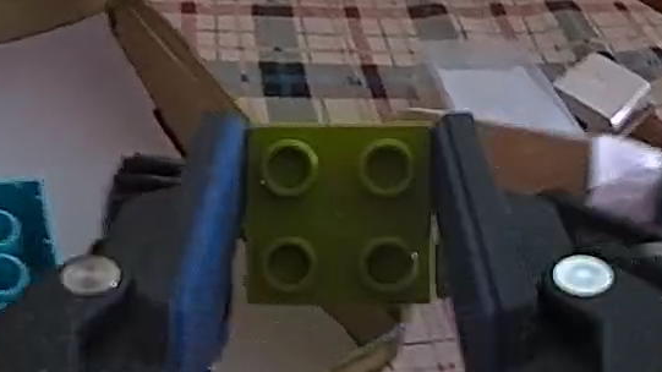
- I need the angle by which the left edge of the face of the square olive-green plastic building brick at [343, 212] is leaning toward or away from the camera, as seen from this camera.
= 1° away from the camera
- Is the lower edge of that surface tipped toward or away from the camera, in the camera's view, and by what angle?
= 11° away from the camera
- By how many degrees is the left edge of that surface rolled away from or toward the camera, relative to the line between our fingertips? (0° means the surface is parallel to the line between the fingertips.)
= 2° away from the camera
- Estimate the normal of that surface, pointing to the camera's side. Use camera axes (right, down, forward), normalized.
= (-0.04, 0.15, -0.99)
